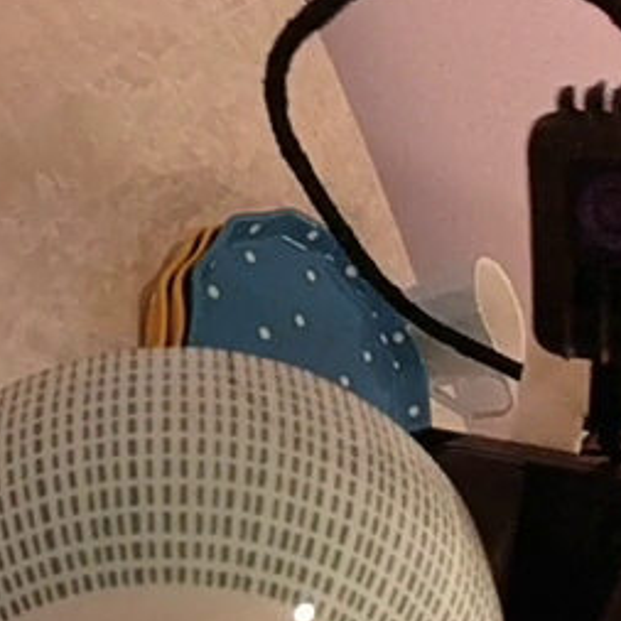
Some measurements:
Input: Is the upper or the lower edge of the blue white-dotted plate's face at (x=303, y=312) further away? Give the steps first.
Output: Normal (right, down, forward): [0.71, -0.33, -0.63]
Result: upper
